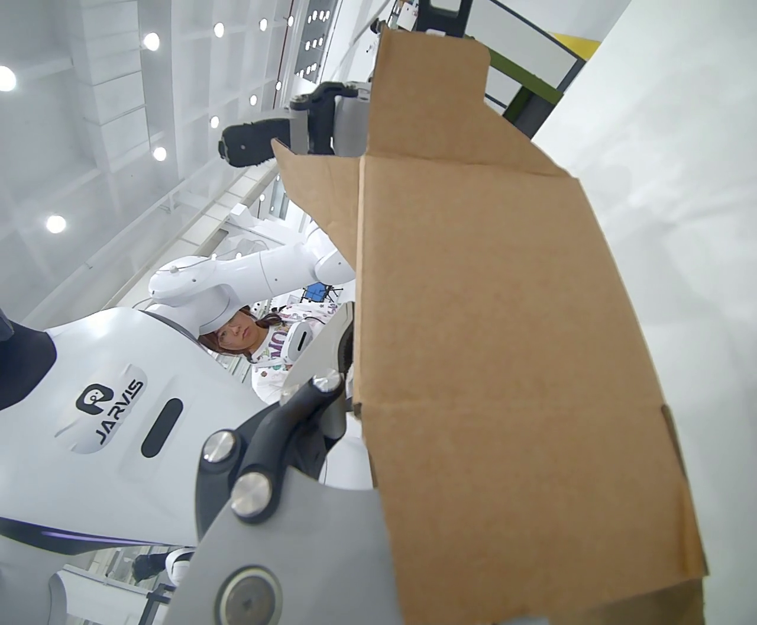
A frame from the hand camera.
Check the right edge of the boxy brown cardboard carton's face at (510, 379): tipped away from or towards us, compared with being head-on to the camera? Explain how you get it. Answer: Normal (right, down, forward): (0.08, -0.38, -0.92)
Result: away
